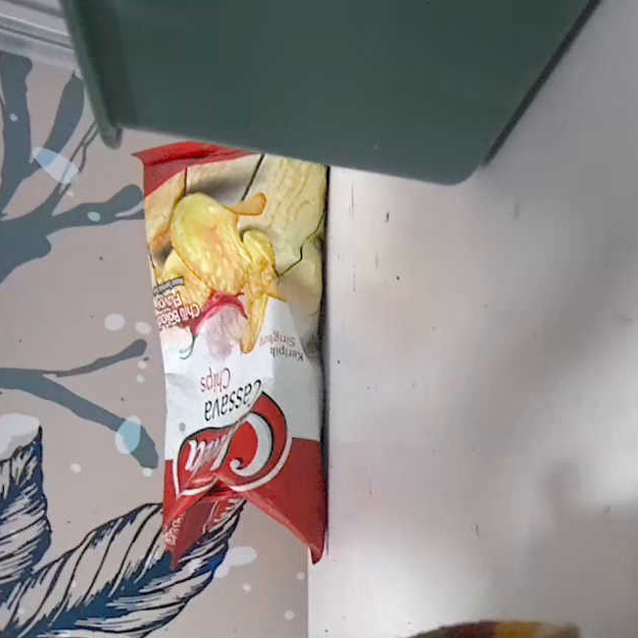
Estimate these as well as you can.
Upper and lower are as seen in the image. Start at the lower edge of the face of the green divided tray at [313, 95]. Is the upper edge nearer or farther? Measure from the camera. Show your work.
Normal (right, down, forward): x=0.01, y=0.96, z=-0.29
Result: Nearer
